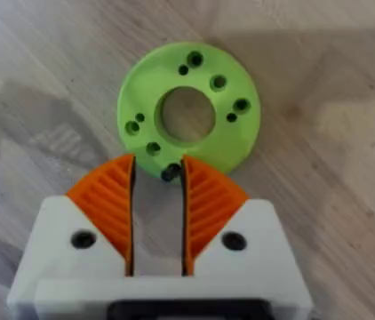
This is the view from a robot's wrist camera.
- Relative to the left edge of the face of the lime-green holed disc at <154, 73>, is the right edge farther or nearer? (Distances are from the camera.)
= Nearer
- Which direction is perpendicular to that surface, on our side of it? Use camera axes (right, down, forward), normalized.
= x=-0.13, y=0.25, z=-0.96
